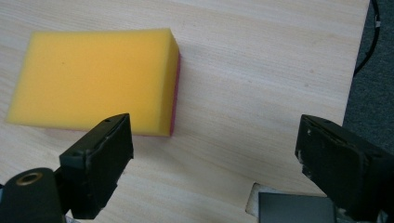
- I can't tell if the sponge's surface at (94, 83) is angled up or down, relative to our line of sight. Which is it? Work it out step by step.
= Normal (right, down, forward): x=-0.13, y=-0.19, z=-0.97
Result: up
